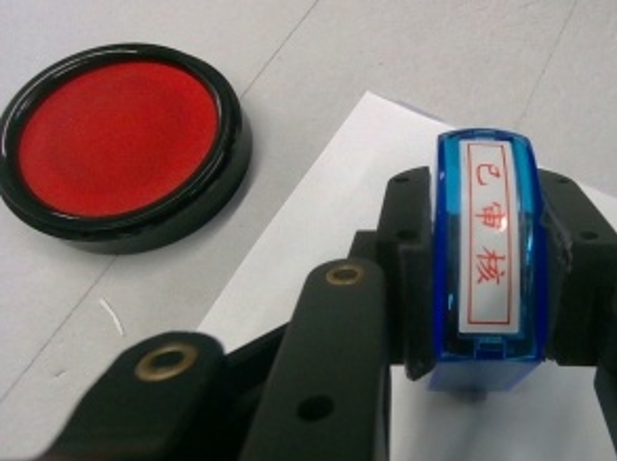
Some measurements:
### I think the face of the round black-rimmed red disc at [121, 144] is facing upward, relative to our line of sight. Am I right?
Yes.

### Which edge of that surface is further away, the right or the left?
The left edge.

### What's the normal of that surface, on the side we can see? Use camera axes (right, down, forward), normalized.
(-0.22, -0.41, -0.89)

